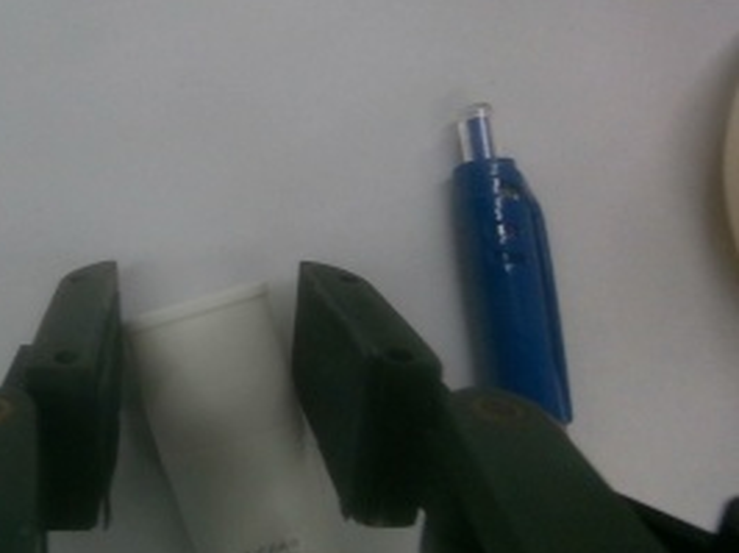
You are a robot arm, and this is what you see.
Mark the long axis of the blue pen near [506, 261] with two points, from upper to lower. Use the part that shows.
[472, 106] and [540, 422]

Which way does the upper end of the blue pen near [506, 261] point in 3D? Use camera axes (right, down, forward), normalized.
[-0.17, -0.98, 0.05]

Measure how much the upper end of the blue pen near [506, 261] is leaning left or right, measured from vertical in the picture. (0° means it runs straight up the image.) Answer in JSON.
{"direction": "left", "degrees": 12}

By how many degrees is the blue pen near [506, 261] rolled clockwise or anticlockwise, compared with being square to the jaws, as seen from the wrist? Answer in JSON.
{"direction": "anticlockwise", "degrees": 9}

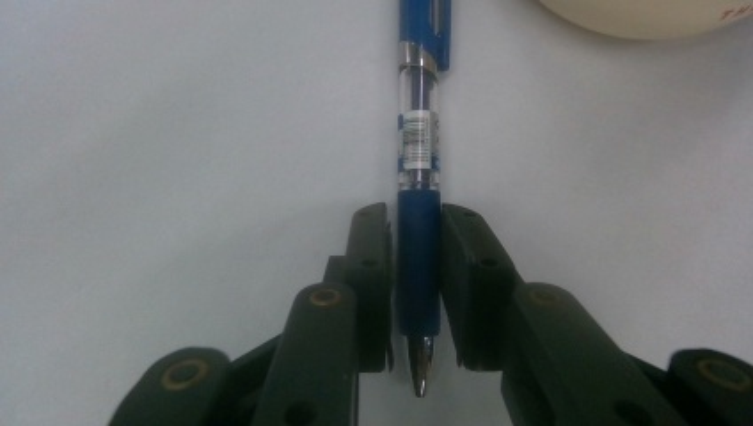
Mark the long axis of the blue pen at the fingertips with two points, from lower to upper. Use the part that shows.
[417, 395] and [420, 0]

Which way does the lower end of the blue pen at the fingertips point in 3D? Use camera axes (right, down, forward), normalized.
[-0.02, 0.99, -0.12]

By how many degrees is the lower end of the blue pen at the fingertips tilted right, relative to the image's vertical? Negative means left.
0

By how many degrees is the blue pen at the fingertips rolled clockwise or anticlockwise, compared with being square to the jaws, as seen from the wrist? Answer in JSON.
{"direction": "clockwise", "degrees": 1}

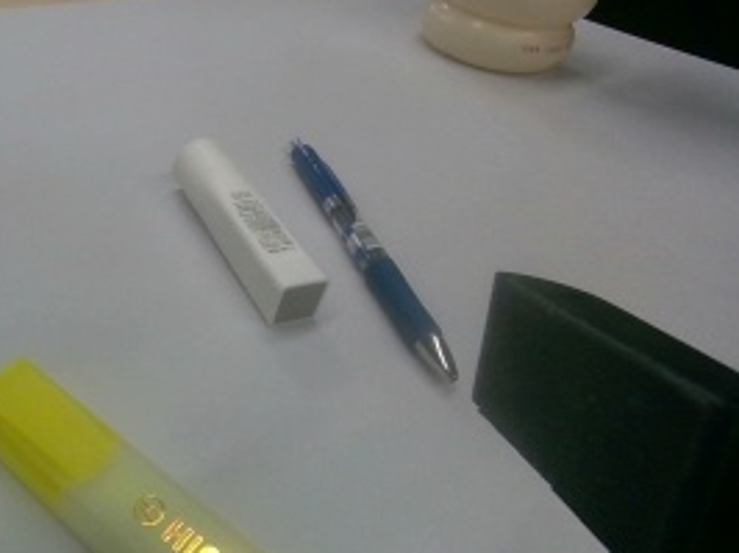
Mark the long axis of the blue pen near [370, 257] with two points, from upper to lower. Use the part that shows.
[295, 143] and [452, 381]

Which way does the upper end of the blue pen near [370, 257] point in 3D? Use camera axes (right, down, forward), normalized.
[-0.39, -0.66, 0.64]

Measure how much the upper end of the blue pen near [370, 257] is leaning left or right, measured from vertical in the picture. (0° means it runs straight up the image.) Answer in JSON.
{"direction": "left", "degrees": 33}

